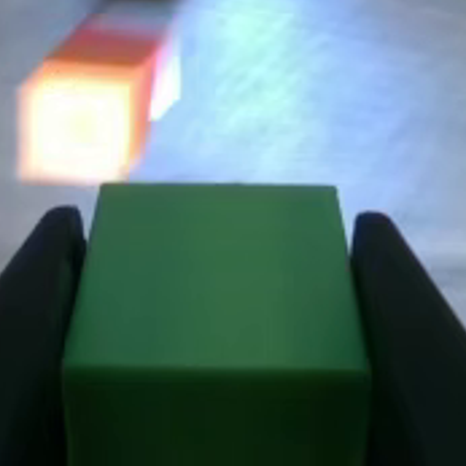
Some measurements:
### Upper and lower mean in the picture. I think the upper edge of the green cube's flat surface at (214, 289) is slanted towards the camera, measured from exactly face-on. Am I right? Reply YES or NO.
NO

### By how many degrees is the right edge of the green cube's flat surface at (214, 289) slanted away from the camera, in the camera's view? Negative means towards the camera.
0

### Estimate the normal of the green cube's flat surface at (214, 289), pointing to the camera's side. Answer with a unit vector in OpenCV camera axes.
[0.01, -0.70, -0.71]

